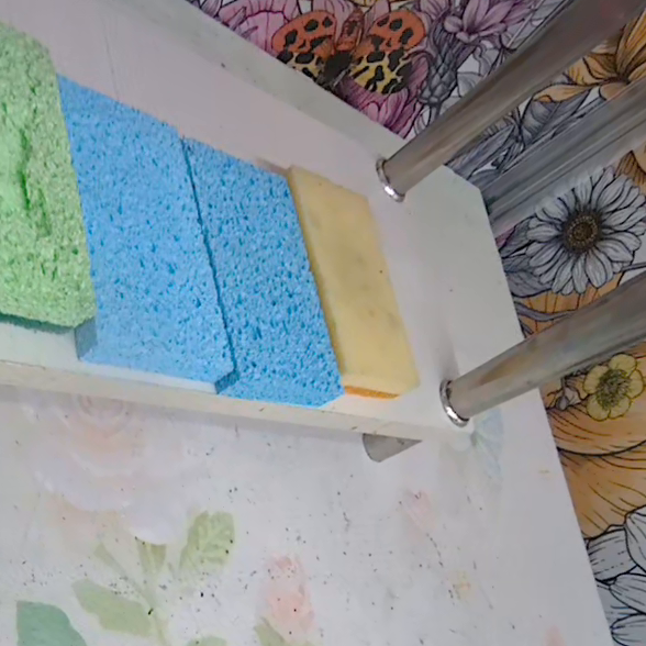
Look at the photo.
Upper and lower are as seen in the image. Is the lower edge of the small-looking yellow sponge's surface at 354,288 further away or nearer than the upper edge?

Nearer

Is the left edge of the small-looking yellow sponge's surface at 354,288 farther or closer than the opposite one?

Closer

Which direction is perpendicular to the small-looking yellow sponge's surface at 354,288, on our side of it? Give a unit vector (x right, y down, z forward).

x=0.72, y=-0.46, z=-0.52

